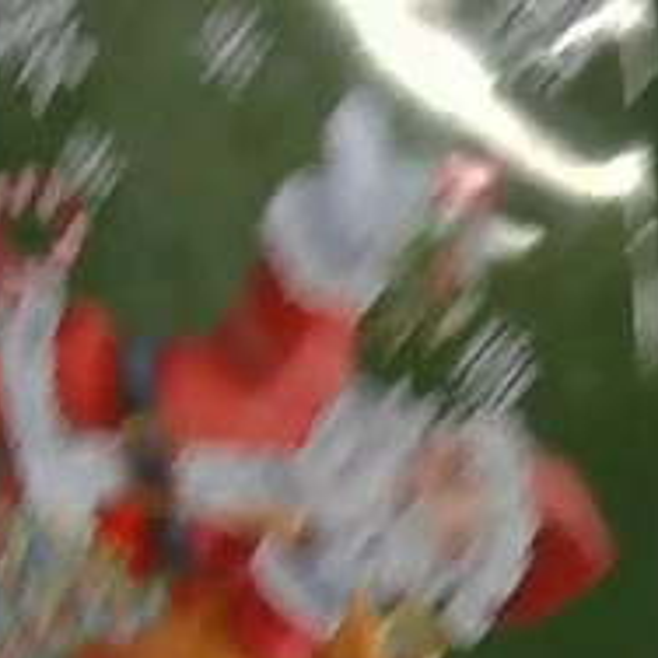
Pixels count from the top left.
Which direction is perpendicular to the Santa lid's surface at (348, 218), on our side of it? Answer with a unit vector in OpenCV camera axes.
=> [-0.48, 0.25, -0.84]
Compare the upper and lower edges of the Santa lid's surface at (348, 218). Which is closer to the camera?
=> upper
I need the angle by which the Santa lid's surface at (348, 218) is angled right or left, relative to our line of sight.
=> 29° left
